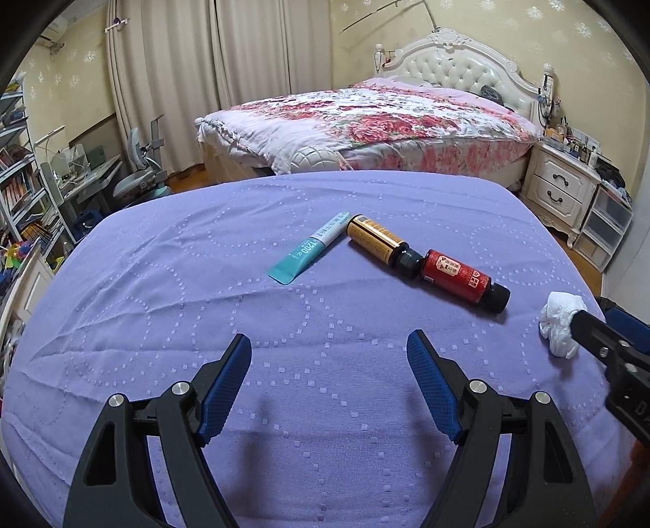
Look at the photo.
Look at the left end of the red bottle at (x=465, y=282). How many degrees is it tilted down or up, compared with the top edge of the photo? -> 28° up
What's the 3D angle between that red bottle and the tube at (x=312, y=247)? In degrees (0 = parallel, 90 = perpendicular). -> 88°
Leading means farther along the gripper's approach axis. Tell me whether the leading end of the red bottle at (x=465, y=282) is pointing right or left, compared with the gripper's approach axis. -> left
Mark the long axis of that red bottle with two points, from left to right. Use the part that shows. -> (x=423, y=261) and (x=506, y=305)
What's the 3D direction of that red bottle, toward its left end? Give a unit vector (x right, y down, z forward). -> [-0.77, -0.42, 0.48]
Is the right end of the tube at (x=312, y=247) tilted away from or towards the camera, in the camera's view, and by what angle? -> 26° away from the camera
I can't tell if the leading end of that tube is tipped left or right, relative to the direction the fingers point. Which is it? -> right
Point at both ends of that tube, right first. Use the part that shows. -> (x=350, y=214) and (x=274, y=282)
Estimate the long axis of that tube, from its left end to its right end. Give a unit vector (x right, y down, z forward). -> [0.65, -0.64, 0.41]
